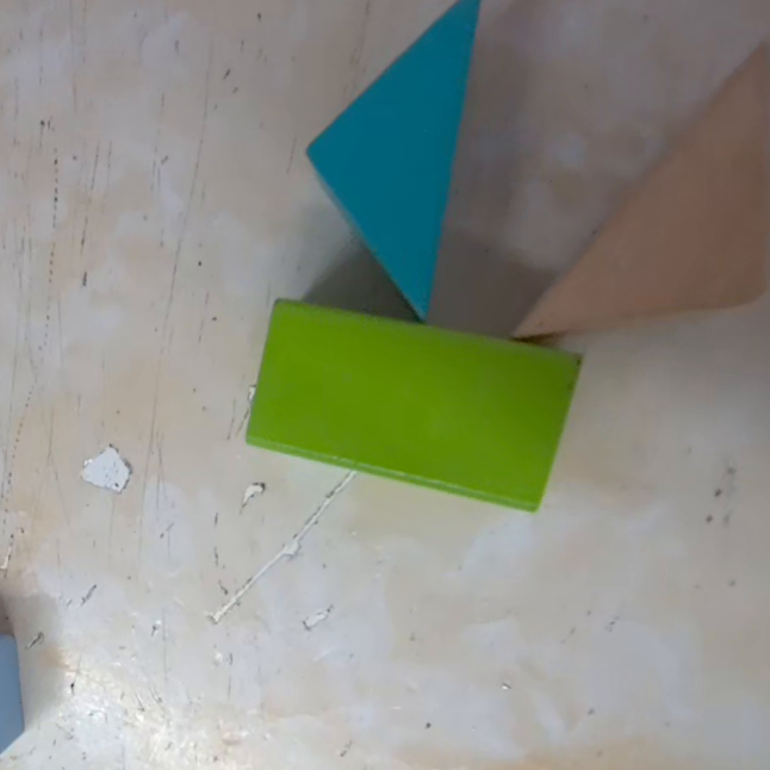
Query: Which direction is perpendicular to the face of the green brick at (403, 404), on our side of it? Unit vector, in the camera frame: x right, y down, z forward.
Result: [-0.04, 0.00, -1.00]
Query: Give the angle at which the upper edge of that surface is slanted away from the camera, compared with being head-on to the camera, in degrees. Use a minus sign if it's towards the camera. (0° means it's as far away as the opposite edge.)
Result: -1
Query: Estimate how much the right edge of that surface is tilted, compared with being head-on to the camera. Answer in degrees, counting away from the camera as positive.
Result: -1
